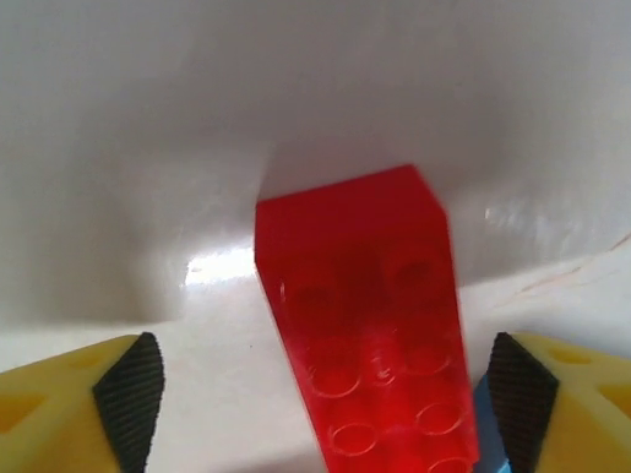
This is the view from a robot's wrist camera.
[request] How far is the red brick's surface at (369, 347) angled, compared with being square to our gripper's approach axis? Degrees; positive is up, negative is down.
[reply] 3
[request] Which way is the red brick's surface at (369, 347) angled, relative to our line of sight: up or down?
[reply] Down
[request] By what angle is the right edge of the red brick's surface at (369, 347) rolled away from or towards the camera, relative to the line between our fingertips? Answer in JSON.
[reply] {"direction": "away", "degrees": 7}
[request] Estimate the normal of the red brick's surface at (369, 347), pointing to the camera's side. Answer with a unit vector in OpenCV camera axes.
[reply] x=0.11, y=0.49, z=-0.87
